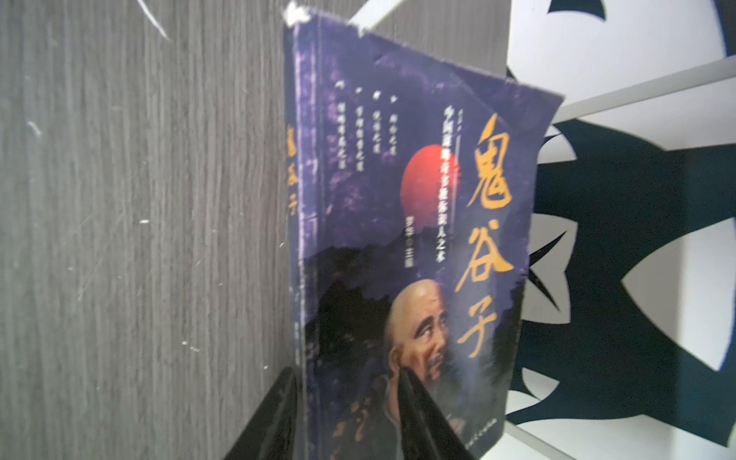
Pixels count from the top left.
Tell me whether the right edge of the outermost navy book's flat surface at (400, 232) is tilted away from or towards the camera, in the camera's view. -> away
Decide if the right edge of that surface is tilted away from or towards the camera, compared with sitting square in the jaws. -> away
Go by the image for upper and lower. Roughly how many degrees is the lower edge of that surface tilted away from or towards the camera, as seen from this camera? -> 9 degrees away
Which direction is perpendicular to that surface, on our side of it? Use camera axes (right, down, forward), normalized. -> (0.57, 0.12, -0.81)
